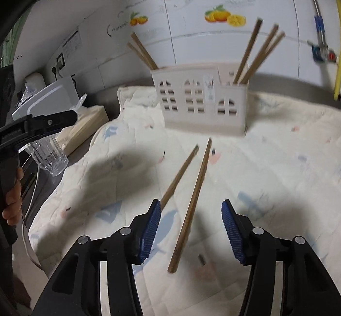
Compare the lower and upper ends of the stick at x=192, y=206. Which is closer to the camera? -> Lower.
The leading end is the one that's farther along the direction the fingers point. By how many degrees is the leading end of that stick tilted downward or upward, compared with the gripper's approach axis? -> Up by 31°.
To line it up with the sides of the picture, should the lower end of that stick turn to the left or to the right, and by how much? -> Turn it right by 17°.
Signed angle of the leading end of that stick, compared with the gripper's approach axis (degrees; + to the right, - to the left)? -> 17
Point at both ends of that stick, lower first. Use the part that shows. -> x=171, y=273 and x=211, y=138
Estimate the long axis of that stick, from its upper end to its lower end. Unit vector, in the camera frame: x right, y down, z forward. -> [-0.34, 0.66, -0.67]
